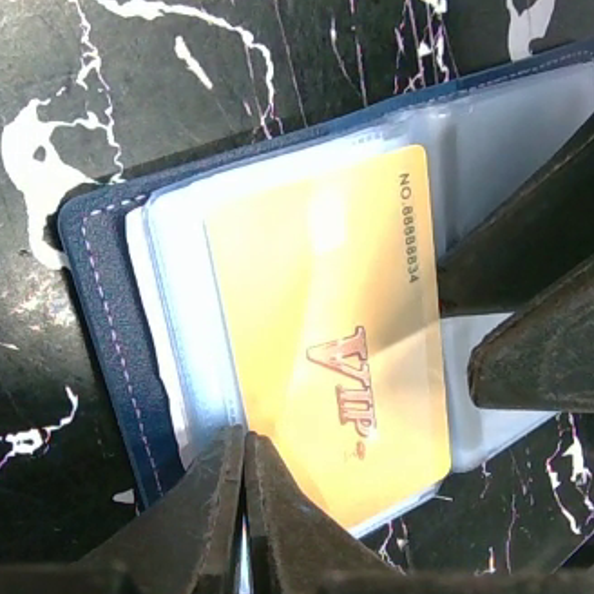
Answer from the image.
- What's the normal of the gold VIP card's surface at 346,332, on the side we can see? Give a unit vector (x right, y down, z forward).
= (0.54, 0.21, -0.82)
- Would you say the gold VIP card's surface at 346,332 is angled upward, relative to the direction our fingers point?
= yes
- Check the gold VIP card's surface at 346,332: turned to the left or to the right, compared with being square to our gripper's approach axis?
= right
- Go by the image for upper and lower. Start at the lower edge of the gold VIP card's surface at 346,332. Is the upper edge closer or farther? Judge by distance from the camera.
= closer
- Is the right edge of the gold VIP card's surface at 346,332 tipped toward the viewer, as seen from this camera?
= no
